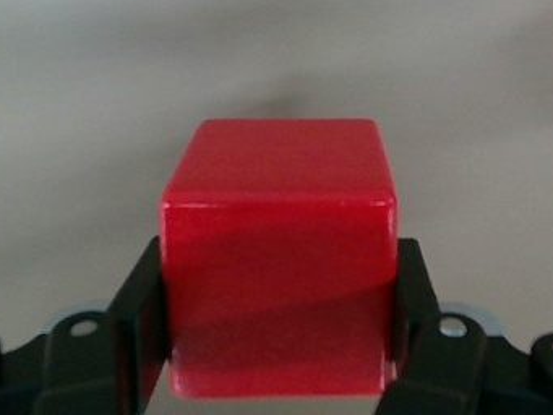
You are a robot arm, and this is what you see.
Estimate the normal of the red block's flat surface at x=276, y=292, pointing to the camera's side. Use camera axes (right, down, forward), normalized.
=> [-0.07, 0.40, -0.91]
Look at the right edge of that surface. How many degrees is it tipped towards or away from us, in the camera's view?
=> 4° towards.
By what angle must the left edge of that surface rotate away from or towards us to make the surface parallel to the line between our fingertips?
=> 0°.
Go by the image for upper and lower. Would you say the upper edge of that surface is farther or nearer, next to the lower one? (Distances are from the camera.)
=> Nearer.
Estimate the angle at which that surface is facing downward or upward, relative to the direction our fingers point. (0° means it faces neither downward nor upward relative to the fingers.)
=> 3° down.
